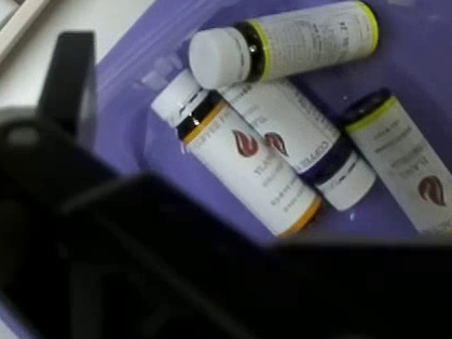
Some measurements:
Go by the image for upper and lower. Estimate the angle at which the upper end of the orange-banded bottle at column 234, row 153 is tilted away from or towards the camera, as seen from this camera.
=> Towards by 4 degrees
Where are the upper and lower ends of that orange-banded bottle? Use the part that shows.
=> column 167, row 85 and column 305, row 226
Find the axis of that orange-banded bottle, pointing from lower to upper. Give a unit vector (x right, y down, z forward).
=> [-0.71, -0.70, -0.08]
